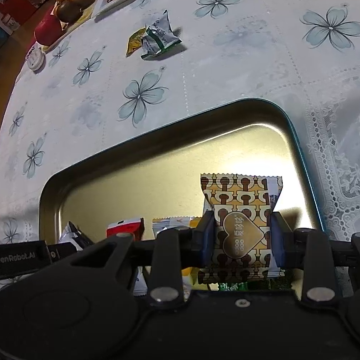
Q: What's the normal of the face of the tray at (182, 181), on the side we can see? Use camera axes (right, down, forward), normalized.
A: [-0.48, -0.27, -0.84]
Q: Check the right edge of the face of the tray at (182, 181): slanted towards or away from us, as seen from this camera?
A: Towards.
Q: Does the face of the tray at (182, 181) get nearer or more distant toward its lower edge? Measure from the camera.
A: Nearer.
